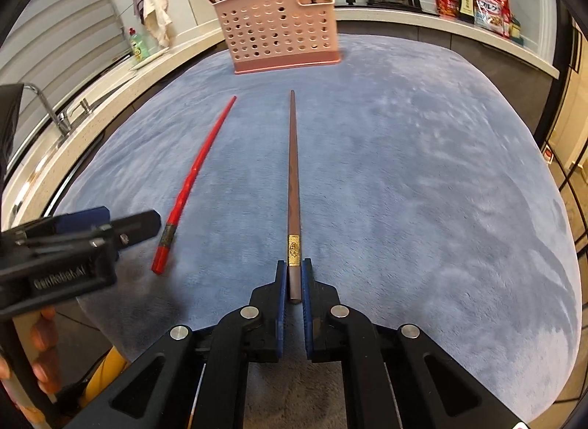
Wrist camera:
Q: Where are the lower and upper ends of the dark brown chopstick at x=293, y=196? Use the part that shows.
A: x=294, y=303 and x=292, y=90
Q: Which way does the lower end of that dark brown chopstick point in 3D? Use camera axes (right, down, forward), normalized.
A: (0.01, 0.82, -0.58)
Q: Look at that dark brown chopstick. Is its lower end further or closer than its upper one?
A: Closer
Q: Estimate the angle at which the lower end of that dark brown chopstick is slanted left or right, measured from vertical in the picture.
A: Right by 1°
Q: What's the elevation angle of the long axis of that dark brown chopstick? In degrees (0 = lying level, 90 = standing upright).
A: 1°
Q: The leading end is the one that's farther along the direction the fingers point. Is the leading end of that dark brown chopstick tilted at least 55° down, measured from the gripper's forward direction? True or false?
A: False
